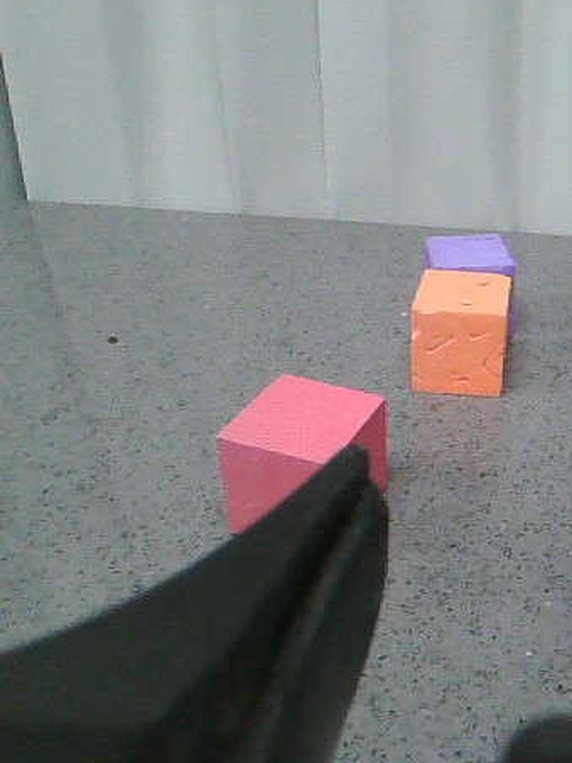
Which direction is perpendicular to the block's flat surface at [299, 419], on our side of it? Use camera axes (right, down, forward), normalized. x=-0.09, y=-0.83, z=-0.55
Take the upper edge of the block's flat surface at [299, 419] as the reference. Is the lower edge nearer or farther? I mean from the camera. nearer
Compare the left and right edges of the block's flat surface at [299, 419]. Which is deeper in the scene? left
